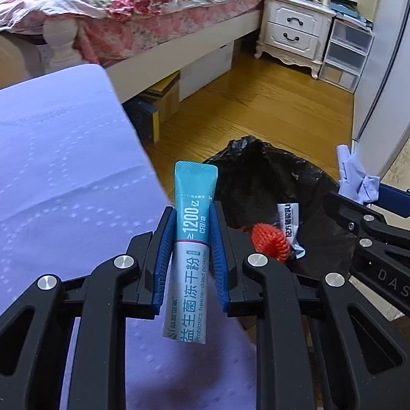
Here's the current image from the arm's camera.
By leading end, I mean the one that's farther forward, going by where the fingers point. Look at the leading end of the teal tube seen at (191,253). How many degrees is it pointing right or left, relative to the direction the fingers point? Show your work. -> Ends: upper (198,162); lower (182,342)
Axis, lower to upper (right, down, forward): x=0.05, y=-0.86, z=0.50
Fingers: x=-0.07, y=-0.46, z=0.88
Result: Right by 6 degrees
